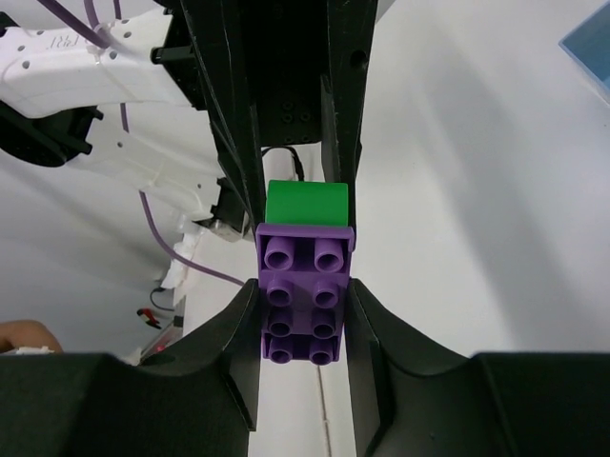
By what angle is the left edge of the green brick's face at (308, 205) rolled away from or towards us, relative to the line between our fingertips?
towards us by 4 deg

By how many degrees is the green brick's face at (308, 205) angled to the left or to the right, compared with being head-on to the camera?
to the right by 4 deg

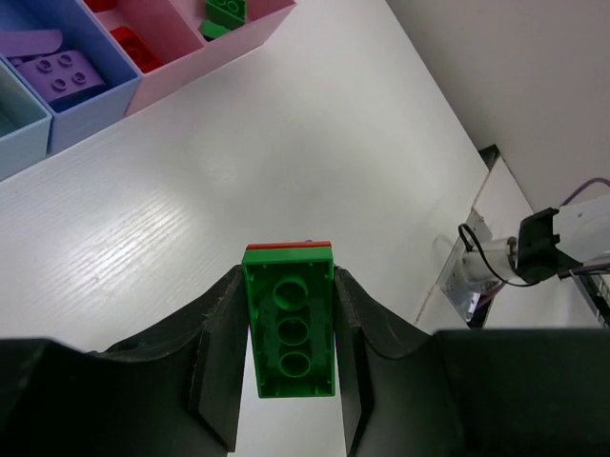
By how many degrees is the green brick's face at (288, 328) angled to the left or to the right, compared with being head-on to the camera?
to the left by 4 deg

